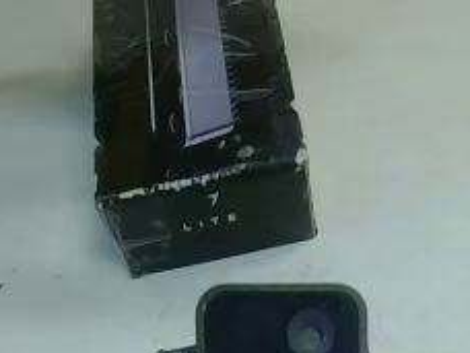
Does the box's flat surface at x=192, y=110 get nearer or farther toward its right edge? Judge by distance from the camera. Nearer.
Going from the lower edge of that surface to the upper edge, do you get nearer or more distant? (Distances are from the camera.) More distant.
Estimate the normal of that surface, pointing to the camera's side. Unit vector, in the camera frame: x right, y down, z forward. x=-0.19, y=-0.76, z=-0.62
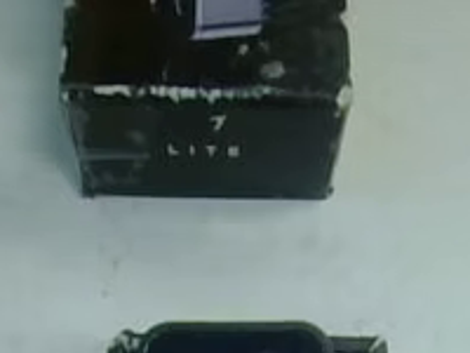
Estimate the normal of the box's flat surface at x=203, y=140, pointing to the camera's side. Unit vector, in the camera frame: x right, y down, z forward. x=0.02, y=0.71, z=-0.71
